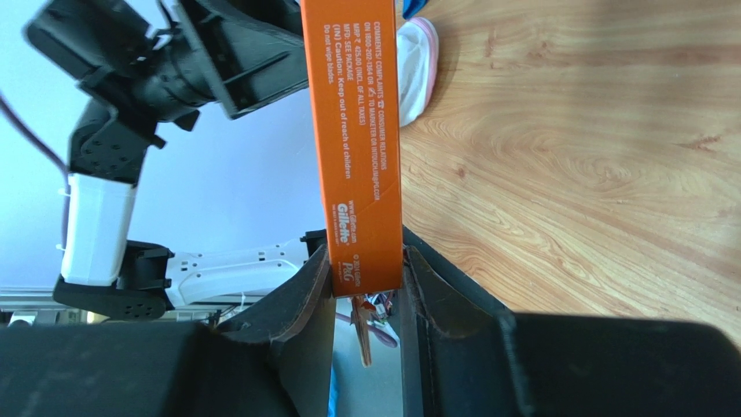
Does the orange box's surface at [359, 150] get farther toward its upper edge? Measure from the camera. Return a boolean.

false

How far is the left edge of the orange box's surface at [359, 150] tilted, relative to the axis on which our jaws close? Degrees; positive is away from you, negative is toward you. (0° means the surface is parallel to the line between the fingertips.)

-4

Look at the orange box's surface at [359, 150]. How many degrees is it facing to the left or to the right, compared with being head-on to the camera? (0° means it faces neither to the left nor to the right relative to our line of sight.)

right by 3 deg

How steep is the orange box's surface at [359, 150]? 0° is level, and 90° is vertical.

72 deg

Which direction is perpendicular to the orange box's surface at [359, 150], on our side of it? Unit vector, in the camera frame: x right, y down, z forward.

(0.07, 0.38, -0.92)

